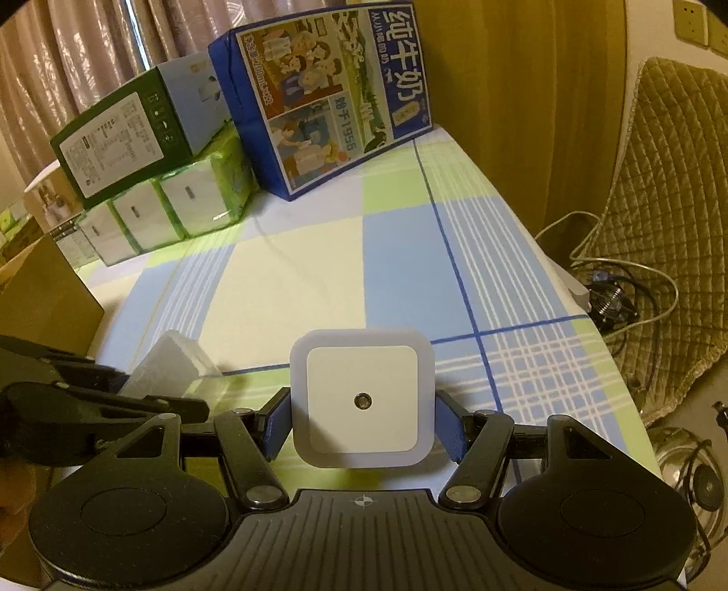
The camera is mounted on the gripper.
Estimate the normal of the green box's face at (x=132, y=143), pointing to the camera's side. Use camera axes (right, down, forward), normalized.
x=0.07, y=0.70, z=-0.71
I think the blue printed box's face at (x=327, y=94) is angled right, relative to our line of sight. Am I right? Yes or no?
yes
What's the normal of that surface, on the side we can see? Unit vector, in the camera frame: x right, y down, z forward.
x=0.64, y=0.44, z=-0.63
